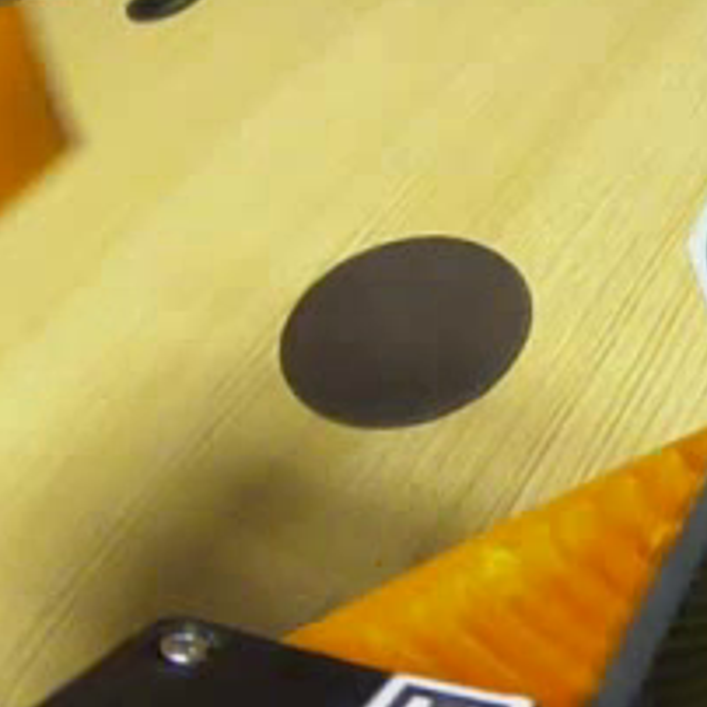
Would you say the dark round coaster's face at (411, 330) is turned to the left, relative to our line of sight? yes
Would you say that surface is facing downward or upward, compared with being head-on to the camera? up
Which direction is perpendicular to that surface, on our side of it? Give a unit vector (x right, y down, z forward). (-0.38, -0.60, -0.71)
